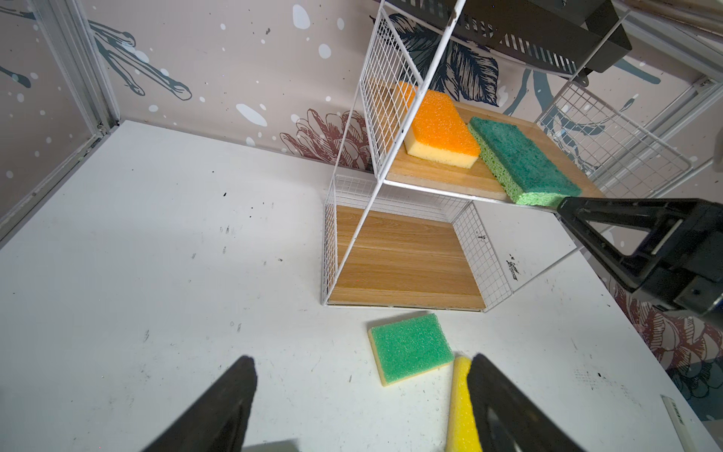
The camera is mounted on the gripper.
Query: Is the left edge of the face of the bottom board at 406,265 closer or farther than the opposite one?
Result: closer
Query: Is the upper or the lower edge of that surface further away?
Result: the upper edge
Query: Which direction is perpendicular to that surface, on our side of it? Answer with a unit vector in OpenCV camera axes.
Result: [0.30, -0.63, -0.71]
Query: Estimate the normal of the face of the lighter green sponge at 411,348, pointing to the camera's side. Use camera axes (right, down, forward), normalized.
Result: [0.31, -0.61, -0.73]
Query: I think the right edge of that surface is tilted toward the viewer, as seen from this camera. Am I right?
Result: nope
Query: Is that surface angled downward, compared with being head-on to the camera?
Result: nope
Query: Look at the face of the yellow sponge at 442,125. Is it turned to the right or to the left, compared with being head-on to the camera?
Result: to the right
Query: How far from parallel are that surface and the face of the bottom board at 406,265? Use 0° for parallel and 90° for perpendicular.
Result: 2 degrees
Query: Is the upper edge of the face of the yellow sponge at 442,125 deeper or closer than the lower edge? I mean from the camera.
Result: deeper
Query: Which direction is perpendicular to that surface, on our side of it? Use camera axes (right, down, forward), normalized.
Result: [0.29, -0.61, -0.73]
